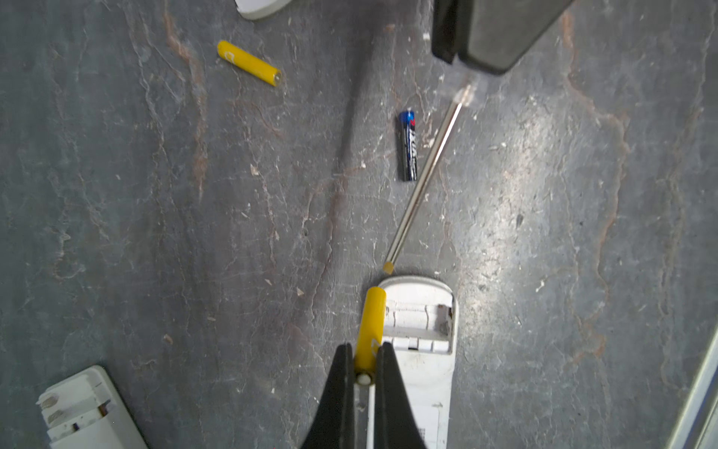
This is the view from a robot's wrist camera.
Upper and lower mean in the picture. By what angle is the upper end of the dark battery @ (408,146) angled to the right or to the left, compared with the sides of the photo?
3° left
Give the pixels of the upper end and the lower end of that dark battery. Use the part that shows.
(406,110) and (410,181)
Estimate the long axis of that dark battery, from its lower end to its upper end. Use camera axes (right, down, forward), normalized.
[-0.08, -0.99, -0.09]
